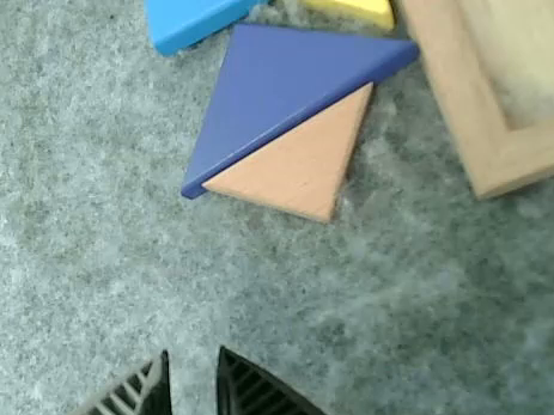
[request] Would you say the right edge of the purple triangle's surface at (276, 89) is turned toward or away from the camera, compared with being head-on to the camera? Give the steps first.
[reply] Normal (right, down, forward): [-0.34, -0.22, -0.91]
Result: Toward.
